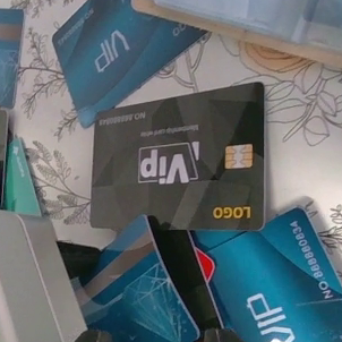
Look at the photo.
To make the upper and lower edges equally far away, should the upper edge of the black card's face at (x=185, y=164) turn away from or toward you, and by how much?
turn it toward me by 9 deg
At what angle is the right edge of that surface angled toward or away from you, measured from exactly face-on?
toward by 35 deg
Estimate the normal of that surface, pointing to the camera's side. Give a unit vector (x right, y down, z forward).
[-0.59, -0.11, -0.80]
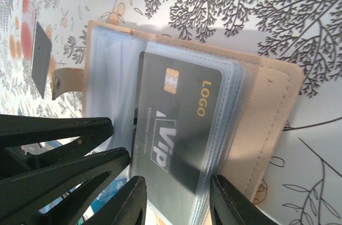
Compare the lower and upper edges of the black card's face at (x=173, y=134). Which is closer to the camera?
upper
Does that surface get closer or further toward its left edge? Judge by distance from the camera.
further
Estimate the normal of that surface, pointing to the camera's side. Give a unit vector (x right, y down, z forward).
[-0.69, 0.14, -0.71]
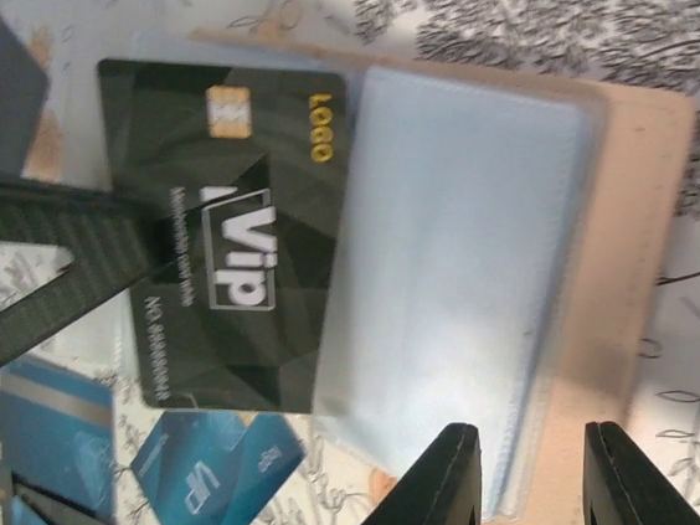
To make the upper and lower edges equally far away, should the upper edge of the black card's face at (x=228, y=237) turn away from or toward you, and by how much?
turn it away from me by 14 deg
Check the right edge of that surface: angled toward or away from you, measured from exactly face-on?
toward
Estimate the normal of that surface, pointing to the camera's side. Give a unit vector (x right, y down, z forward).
[-0.23, 0.26, -0.94]
